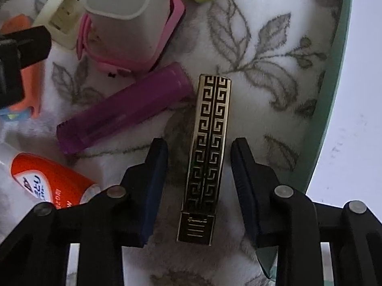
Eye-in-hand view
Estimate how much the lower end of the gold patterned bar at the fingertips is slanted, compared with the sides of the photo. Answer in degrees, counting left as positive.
7
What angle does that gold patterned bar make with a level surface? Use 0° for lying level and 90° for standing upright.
0 degrees
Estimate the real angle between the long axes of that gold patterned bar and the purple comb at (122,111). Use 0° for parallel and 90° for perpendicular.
54 degrees
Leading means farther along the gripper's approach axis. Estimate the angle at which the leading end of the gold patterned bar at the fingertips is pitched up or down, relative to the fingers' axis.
56 degrees up
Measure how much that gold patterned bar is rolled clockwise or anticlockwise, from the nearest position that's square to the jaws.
8 degrees clockwise
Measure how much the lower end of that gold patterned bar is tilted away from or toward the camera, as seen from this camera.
1 degree toward
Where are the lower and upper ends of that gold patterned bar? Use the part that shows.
(194,243) and (215,75)
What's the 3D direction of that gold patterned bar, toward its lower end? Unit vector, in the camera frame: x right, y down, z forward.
x=-0.13, y=0.99, z=-0.08
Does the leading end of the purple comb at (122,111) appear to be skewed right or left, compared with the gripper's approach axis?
Right
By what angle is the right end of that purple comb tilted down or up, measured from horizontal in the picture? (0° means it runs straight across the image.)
28 degrees up
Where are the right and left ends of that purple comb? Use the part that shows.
(187,76) and (58,145)
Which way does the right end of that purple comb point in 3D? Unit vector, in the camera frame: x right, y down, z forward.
x=0.88, y=-0.48, z=0.00
